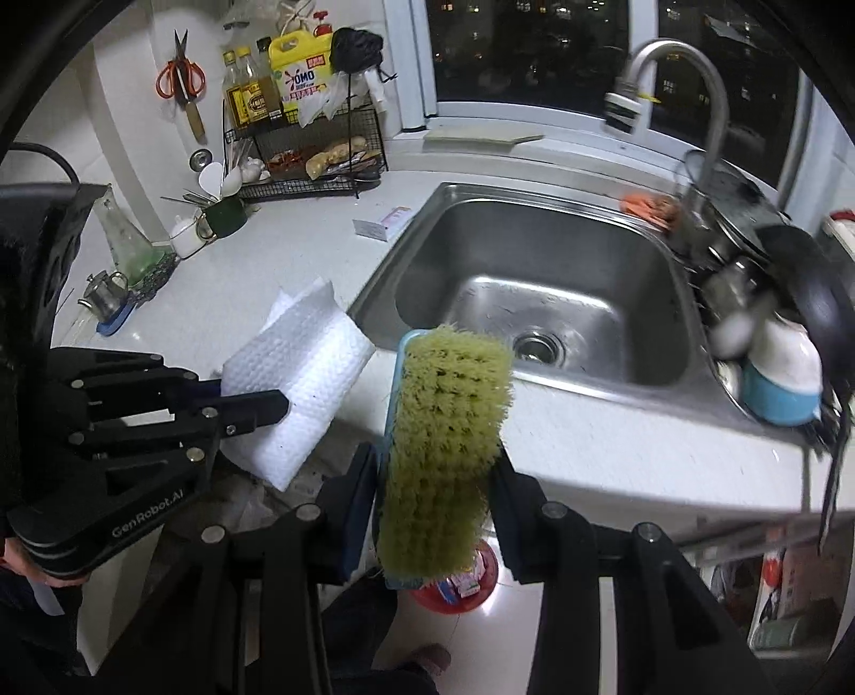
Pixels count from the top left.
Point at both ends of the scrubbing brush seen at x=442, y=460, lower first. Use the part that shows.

x=415, y=590 and x=466, y=328

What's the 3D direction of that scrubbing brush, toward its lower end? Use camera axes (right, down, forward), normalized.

(-0.17, 0.98, -0.10)

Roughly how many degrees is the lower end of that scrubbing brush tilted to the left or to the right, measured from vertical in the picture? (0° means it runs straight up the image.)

to the left by 11 degrees

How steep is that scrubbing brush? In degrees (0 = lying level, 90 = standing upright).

31 degrees

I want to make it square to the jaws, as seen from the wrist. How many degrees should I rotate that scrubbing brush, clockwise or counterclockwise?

turn it counterclockwise by 10 degrees

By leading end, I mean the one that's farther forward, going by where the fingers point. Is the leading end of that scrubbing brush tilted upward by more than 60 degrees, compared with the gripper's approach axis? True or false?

true

